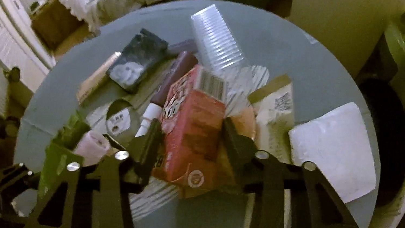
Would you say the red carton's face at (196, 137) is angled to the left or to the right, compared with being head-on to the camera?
right
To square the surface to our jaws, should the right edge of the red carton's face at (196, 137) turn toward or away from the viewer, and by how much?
turn it toward the viewer by 30 deg
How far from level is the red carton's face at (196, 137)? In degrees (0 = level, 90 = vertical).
41 deg
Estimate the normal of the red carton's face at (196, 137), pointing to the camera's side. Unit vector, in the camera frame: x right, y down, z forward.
[0.56, -0.19, -0.80]
